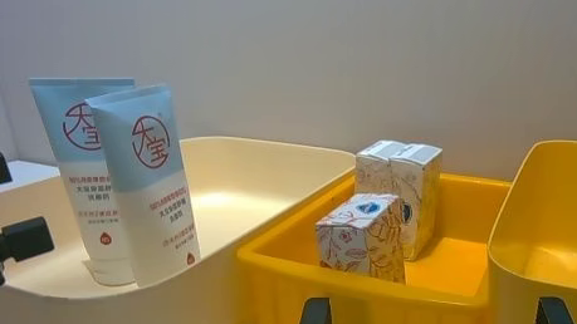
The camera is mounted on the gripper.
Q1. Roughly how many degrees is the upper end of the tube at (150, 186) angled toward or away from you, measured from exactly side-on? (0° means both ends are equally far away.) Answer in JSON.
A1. {"direction": "toward", "degrees": 12}

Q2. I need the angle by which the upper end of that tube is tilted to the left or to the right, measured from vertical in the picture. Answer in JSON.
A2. {"direction": "left", "degrees": 16}

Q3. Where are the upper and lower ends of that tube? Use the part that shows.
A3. (122, 90) and (176, 277)

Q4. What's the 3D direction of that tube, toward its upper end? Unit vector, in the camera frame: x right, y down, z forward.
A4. (-0.16, -0.96, -0.21)

